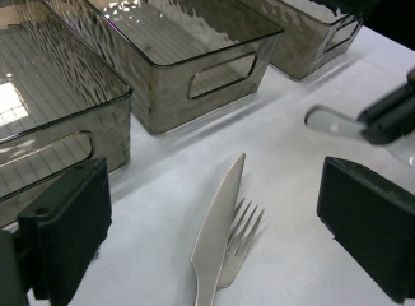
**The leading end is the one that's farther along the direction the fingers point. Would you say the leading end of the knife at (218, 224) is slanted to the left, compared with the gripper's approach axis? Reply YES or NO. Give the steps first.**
Ends: upper (239, 152); lower (195, 304)
Axis, lower to upper (right, down, forward): (0.29, -0.78, 0.55)
Fingers: (-0.05, -0.30, 0.95)
Result: NO

